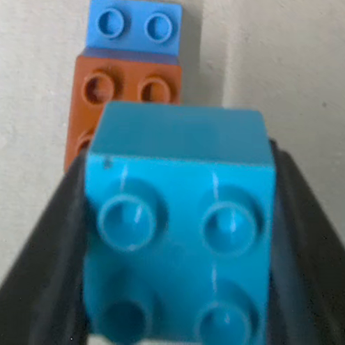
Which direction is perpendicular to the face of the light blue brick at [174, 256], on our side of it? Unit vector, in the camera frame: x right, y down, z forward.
(-0.01, 0.40, -0.92)
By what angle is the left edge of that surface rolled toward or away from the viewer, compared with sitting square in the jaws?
0°.
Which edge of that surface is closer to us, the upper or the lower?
The upper edge.
